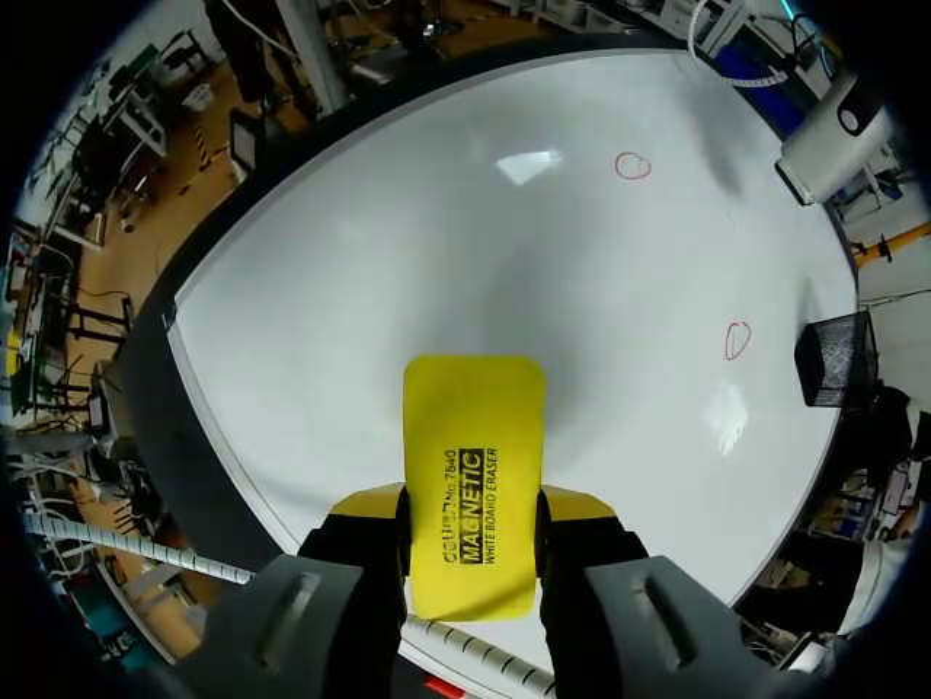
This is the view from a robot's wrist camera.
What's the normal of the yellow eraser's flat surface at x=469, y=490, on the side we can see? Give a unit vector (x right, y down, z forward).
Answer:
[0.01, -0.19, -0.98]
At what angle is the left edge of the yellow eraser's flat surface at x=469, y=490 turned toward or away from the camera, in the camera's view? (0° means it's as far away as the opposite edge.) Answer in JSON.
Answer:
{"direction": "toward", "degrees": 1}
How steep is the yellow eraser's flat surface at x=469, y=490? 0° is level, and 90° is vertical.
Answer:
4 degrees
